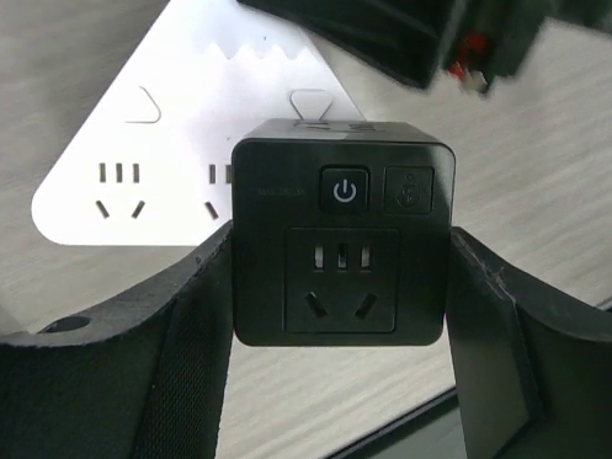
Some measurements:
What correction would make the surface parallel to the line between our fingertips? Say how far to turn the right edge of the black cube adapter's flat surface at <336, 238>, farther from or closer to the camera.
turn it 2° closer to the camera

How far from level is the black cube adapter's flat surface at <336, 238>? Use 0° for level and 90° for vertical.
17°

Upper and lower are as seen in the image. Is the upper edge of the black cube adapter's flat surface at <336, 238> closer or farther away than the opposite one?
closer

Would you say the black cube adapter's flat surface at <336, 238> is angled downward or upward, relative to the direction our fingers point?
up

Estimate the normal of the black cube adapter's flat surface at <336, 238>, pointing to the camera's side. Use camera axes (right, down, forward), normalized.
x=-0.05, y=0.31, z=-0.95

